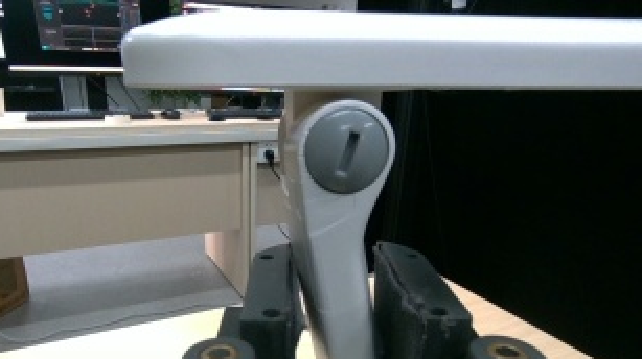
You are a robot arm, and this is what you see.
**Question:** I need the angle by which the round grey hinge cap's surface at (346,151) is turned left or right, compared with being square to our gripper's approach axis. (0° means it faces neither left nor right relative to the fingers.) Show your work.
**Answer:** Normal (right, down, forward): [0.18, 0.28, -0.94]
Fingers: [-0.05, -0.15, 0.99]
Result: 8 degrees right

